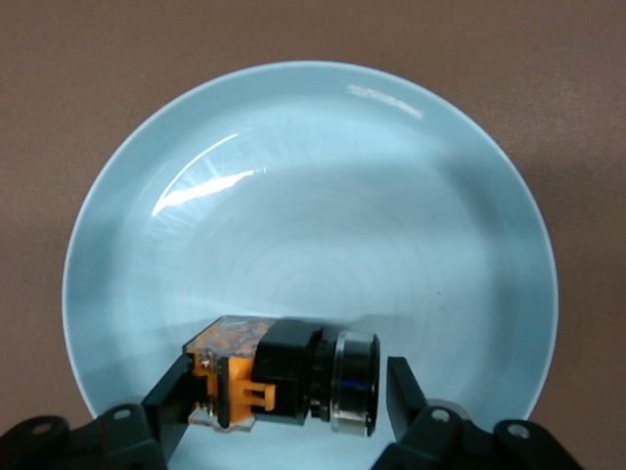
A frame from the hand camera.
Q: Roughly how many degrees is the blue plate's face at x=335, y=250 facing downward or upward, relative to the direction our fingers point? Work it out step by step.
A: Normal (right, down, forward): [-0.03, 0.13, -0.99]
Fingers: [0.01, -0.08, 1.00]
Result: Downward by 3 degrees
